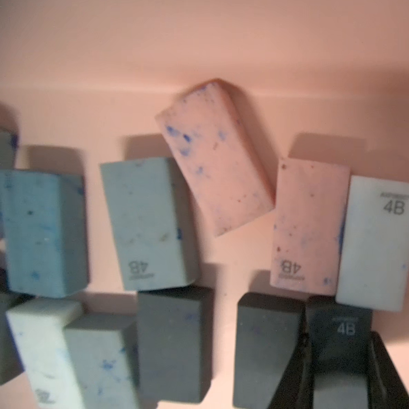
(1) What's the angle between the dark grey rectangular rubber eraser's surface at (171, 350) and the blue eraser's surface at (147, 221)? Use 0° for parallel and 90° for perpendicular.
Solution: 4 deg.
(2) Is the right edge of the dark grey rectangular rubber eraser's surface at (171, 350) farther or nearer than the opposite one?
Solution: Nearer.
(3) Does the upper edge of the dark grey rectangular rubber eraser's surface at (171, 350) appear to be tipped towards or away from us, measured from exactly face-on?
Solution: Towards.
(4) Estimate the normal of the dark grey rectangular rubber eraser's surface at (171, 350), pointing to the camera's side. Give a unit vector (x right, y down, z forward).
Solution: (-0.55, 0.16, -0.82)
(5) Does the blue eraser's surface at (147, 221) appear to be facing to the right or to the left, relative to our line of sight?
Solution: Left.
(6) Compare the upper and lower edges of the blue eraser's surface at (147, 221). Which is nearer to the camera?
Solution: Upper.
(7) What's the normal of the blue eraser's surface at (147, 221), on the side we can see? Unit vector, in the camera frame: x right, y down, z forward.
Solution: (-0.52, 0.10, -0.85)
